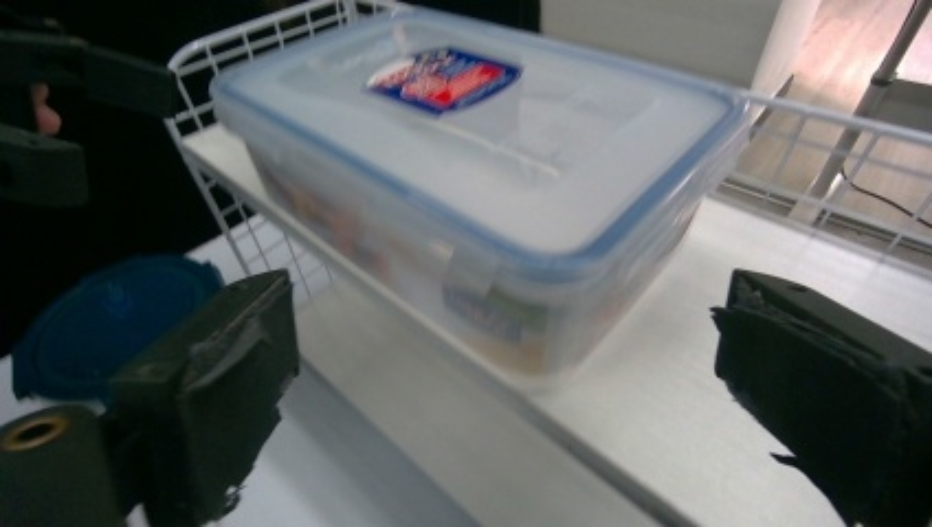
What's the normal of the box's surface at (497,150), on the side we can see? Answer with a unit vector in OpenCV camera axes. (-0.03, -0.70, -0.71)
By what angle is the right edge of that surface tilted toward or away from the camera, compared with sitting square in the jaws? 2° toward the camera
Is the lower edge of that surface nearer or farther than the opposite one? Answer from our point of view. nearer
